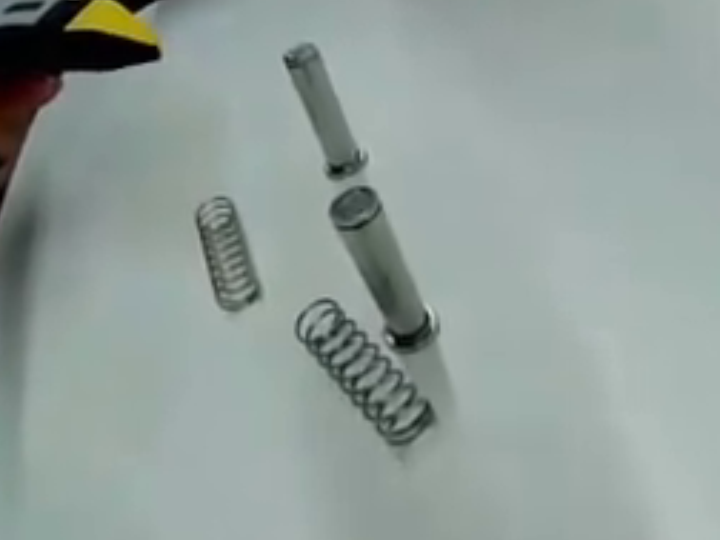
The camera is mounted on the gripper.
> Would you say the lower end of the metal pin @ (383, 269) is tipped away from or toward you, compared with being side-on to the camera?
away from me
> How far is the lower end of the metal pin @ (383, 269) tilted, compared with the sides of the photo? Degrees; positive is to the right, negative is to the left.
25
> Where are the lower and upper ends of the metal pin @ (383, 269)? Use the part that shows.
(420, 348) and (347, 189)
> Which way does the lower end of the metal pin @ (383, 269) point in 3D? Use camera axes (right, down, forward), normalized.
(0.31, 0.59, 0.75)
